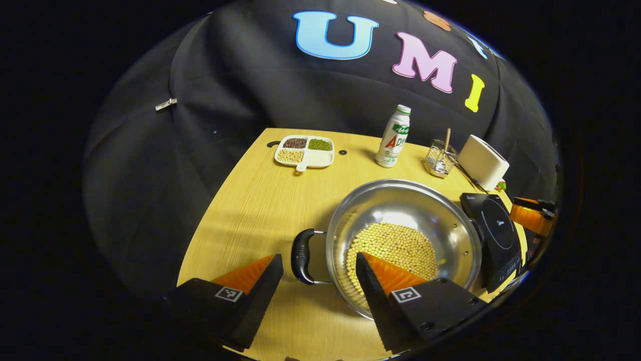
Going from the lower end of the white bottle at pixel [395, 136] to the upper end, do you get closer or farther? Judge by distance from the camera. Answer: closer
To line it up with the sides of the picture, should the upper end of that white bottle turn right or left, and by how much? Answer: turn it left by 19 deg
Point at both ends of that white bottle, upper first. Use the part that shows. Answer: [404, 105] and [383, 166]
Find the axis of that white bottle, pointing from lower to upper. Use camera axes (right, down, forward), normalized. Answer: (0.12, -0.79, -0.60)
